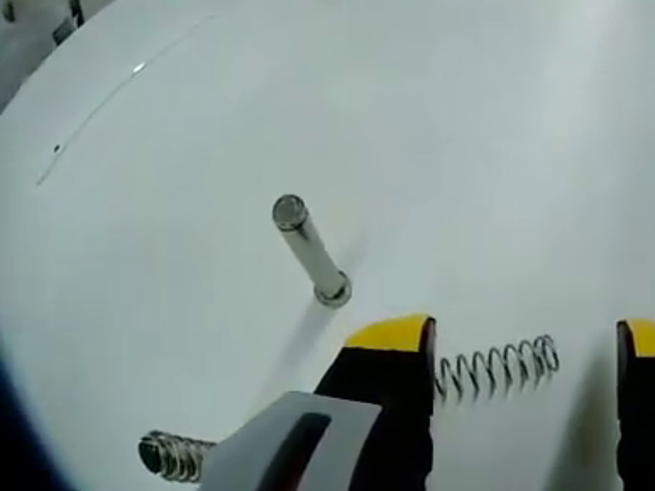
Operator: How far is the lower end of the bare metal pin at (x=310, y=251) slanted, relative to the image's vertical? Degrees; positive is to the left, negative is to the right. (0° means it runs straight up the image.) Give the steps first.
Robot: Ends: lower (x=345, y=303); upper (x=279, y=197)
Result: -32
